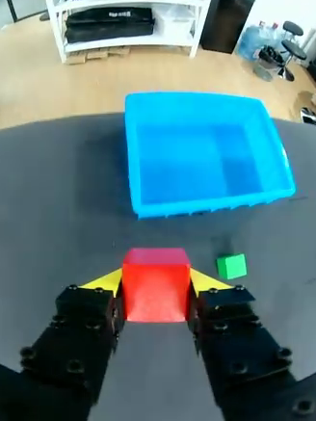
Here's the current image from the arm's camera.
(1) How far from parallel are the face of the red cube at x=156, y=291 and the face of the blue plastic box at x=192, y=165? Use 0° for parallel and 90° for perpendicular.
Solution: 21°
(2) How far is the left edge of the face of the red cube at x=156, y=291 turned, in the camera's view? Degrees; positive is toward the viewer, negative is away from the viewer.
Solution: -2
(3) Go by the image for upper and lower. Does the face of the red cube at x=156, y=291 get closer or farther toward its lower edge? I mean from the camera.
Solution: Farther
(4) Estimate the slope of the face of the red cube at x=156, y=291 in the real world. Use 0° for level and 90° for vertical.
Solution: 22°
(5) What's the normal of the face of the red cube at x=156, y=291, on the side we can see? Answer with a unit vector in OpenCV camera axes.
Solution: [-0.03, 0.14, -0.99]
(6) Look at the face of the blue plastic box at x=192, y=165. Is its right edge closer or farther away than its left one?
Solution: Farther away
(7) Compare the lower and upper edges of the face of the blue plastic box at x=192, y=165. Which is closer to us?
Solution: Lower
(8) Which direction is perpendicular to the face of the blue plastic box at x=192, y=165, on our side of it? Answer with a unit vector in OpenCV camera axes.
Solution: [0.12, -0.19, -0.97]
